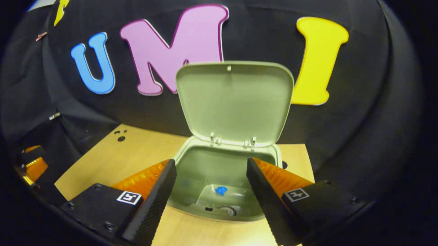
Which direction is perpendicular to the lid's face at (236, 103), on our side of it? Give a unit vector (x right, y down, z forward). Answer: x=-0.28, y=0.66, z=-0.70
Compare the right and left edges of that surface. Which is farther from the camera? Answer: left
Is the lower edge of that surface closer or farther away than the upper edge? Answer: farther away
